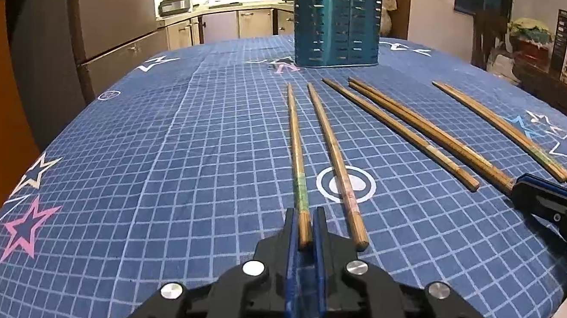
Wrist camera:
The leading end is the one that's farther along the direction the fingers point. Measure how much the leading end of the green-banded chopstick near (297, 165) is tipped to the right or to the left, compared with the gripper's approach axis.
4 degrees to the left
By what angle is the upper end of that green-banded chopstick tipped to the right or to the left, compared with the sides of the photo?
6 degrees to the left
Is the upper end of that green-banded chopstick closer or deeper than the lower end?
deeper
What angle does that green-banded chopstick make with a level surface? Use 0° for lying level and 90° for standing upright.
0 degrees
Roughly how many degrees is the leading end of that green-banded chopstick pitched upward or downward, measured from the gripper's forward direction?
18 degrees upward
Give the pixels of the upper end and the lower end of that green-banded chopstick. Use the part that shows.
(289, 83) and (306, 247)
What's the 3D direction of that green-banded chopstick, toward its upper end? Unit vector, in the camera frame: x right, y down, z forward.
[-0.01, -0.55, 0.83]
